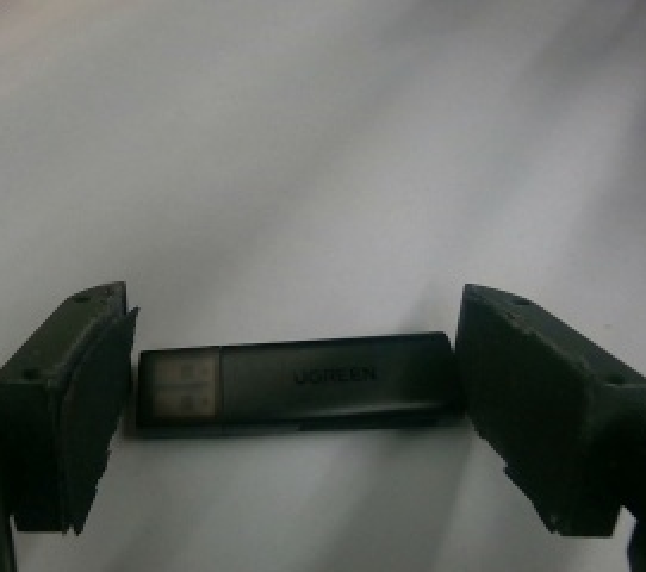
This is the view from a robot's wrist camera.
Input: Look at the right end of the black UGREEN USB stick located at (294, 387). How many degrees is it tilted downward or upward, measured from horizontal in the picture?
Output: 3° up.
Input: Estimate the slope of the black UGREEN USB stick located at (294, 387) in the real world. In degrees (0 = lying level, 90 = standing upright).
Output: 2°.
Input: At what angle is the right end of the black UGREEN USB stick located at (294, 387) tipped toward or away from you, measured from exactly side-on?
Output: 5° away.
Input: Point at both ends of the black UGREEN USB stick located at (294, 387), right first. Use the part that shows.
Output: (459, 377) and (136, 396)
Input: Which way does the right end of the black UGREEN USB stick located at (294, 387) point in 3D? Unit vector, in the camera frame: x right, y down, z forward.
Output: x=0.99, y=-0.06, z=0.15
